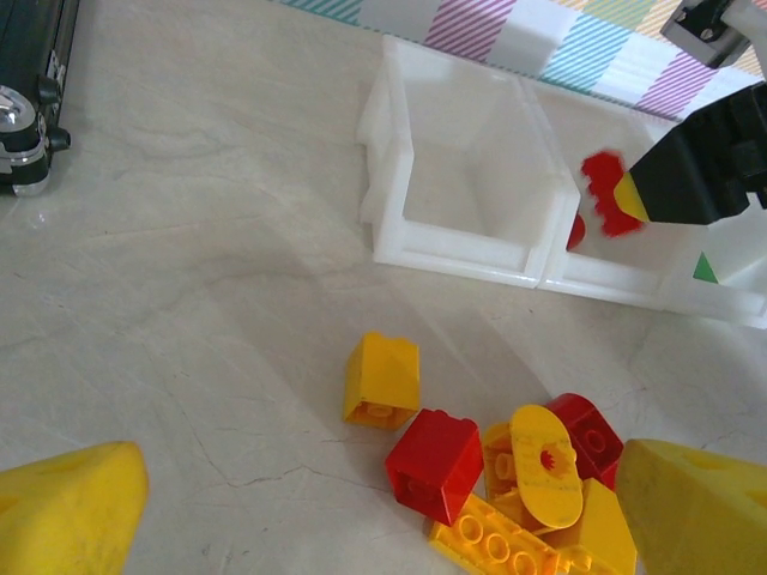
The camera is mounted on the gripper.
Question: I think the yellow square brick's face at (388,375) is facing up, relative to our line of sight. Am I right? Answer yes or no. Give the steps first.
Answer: Normal (right, down, forward): x=0.34, y=-0.56, z=-0.75
Result: yes

